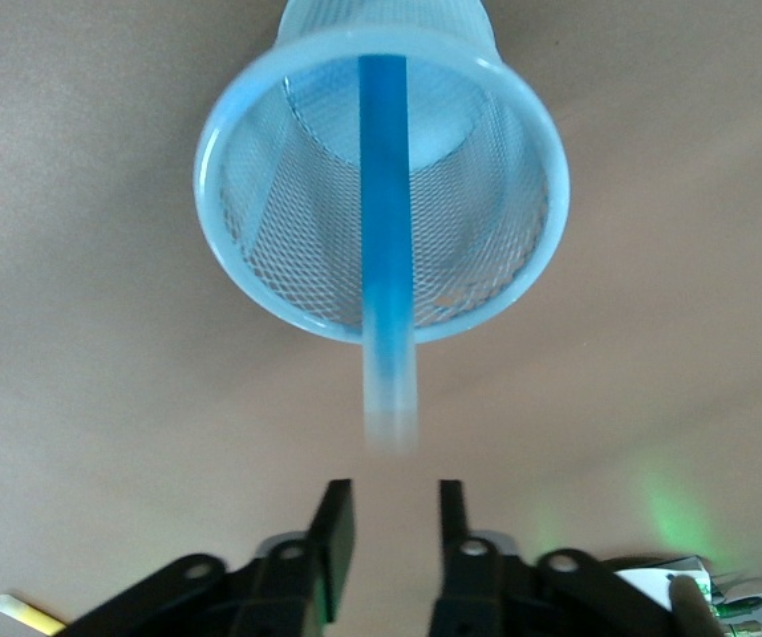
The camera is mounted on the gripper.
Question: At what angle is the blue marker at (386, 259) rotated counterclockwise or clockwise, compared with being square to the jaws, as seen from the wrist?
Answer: CCW by 1°

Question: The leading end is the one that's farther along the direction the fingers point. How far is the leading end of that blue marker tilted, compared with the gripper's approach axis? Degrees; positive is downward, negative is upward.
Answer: -72

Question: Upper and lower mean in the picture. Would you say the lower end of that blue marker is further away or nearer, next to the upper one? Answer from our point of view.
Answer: nearer

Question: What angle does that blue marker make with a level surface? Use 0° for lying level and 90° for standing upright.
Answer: 56°

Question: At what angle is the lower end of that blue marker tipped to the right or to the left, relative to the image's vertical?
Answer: right by 1°

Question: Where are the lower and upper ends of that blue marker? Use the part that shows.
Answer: (390, 448) and (381, 55)

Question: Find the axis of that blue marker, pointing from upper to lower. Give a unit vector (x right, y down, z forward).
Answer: [0.02, 0.98, -0.20]

